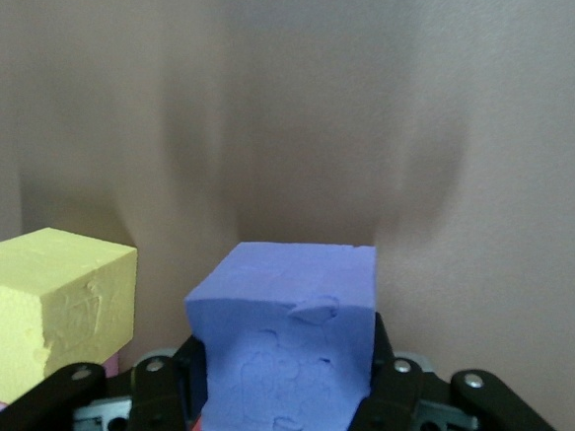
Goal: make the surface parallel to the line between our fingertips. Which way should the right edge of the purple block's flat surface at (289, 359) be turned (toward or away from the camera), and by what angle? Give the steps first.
Normal (right, down, forward): x=-0.23, y=0.22, z=-0.95
Line between the fingertips: x=1.00, y=-0.02, z=-0.09
Result: turn it 9° away from the camera
